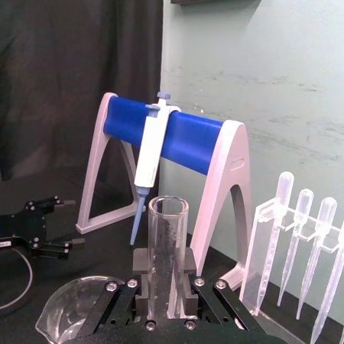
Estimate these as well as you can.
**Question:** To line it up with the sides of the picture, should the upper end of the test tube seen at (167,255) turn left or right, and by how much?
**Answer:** Turn it 1 degree left.

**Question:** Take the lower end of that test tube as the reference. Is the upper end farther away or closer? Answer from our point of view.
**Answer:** Closer.

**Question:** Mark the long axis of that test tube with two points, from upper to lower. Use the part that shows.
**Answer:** (167,196) and (166,320)

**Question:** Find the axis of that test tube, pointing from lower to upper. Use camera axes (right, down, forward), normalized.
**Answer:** [0.02, -0.96, -0.27]

